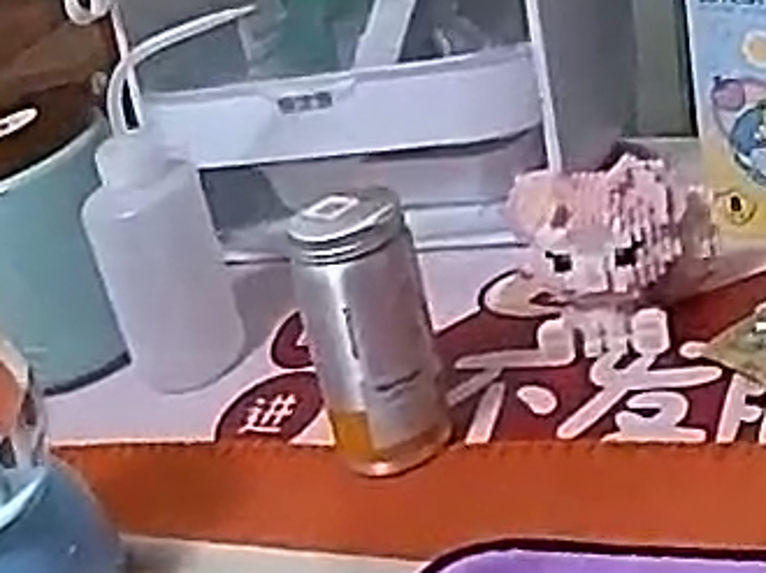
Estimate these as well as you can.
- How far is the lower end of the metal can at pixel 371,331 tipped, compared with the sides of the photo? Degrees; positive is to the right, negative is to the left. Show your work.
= Ends: lower 403,470; upper 343,192
Result: 12
